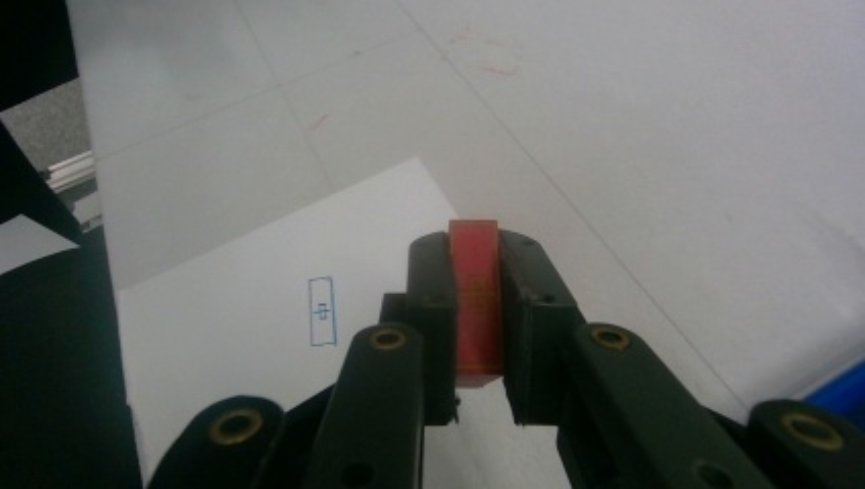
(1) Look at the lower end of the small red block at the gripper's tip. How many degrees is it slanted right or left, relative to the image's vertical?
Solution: Right by 2 degrees.
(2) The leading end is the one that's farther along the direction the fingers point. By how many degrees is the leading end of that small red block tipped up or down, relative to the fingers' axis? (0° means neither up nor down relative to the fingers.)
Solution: Up by 46 degrees.
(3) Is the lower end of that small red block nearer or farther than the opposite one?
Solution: Nearer.
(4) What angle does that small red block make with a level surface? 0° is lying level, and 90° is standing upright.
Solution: 3 degrees.
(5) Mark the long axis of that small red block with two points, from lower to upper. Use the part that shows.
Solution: 481,386 and 476,220
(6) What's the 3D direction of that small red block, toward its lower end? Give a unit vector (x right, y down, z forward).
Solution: (-0.01, 0.90, -0.44)
